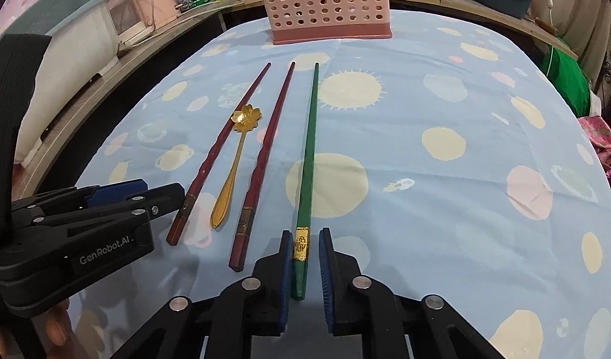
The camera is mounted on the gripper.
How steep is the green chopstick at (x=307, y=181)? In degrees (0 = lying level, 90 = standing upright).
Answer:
1 degree.
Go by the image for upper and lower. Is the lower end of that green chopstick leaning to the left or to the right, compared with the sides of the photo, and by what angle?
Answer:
Left by 5 degrees.
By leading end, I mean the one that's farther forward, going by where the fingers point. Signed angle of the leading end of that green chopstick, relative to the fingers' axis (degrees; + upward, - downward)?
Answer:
38
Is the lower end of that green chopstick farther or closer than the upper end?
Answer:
Closer.
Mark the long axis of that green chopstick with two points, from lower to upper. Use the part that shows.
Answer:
(x=297, y=300) and (x=317, y=63)
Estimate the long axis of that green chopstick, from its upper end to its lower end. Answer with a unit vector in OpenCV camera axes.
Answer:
(-0.07, 0.79, -0.60)
